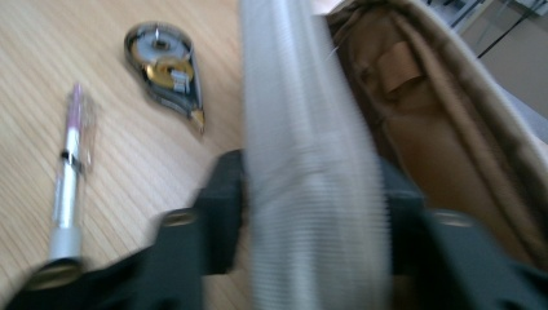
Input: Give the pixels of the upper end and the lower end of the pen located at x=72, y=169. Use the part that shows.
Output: x=82, y=85 and x=62, y=259
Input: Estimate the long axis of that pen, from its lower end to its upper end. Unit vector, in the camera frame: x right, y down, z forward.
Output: [-0.25, -0.84, 0.48]
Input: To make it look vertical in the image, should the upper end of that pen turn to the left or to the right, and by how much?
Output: turn it to the left by 7°
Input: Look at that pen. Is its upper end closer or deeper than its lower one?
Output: deeper
